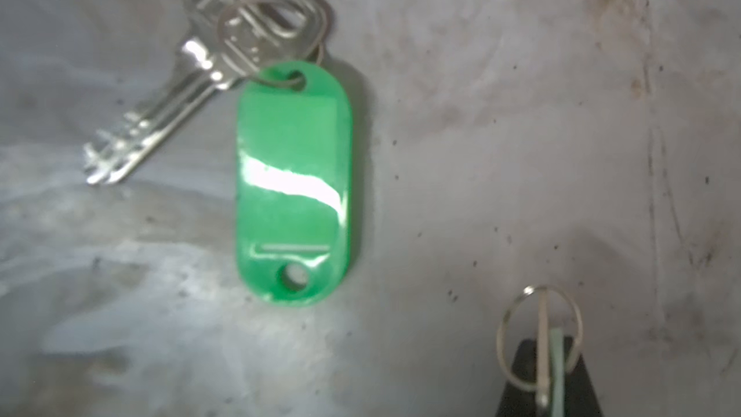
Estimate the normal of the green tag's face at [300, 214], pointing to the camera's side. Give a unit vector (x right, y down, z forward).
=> (-0.23, 0.25, -0.94)
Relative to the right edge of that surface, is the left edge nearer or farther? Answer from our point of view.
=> farther
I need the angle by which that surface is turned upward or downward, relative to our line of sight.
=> 15° down
